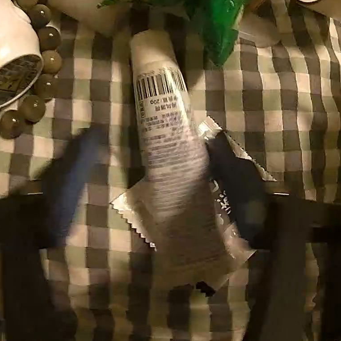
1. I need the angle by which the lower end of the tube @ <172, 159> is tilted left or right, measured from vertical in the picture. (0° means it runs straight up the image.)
right by 11°
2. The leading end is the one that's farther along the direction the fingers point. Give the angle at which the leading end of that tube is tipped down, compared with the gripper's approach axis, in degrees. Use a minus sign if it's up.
-61
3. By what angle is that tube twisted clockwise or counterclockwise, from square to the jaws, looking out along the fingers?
counterclockwise by 13°
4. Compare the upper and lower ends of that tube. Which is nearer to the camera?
upper
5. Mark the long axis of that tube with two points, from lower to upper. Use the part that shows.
<197, 285> and <147, 30>
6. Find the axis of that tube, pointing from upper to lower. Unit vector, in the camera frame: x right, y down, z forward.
x=0.19, y=0.97, z=0.16
